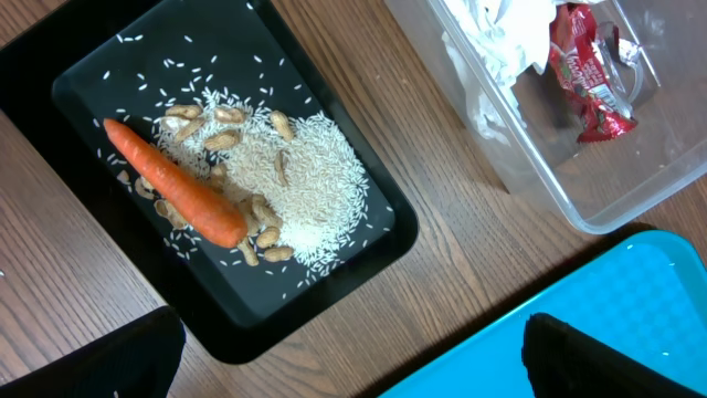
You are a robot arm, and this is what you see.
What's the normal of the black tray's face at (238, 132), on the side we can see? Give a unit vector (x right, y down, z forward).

x=0.05, y=0.12, z=-0.99

